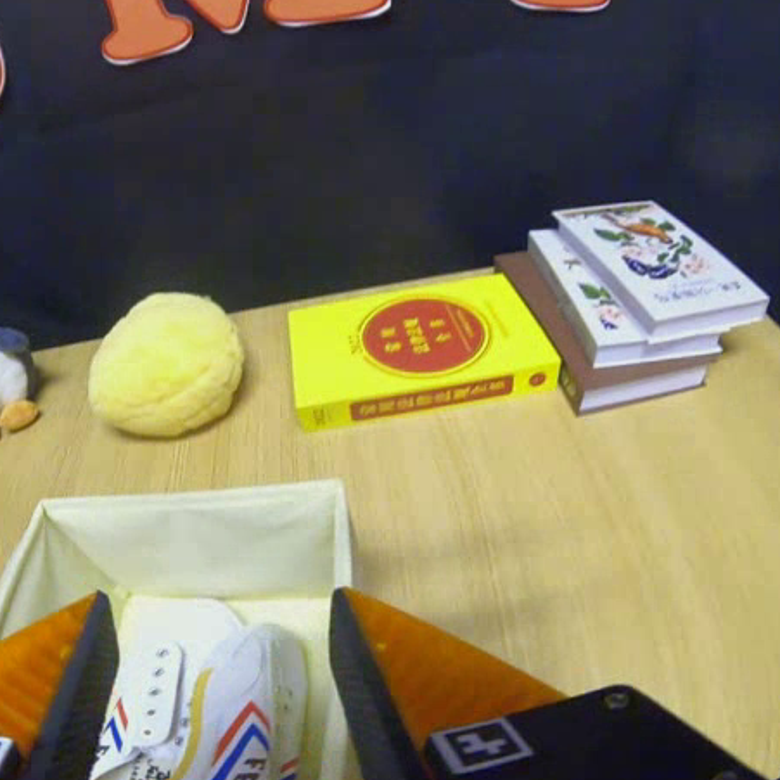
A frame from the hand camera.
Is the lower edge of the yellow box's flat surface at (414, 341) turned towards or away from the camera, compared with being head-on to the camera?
towards
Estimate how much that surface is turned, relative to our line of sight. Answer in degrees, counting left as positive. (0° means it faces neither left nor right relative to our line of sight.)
7
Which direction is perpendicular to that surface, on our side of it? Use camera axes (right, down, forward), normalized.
[-0.10, -0.70, -0.71]
